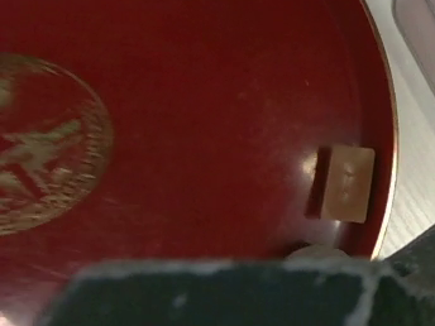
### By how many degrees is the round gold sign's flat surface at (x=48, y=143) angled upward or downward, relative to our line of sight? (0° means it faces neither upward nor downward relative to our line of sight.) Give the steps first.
Normal (right, down, forward): x=0.05, y=-0.05, z=-1.00
Result: 5° up

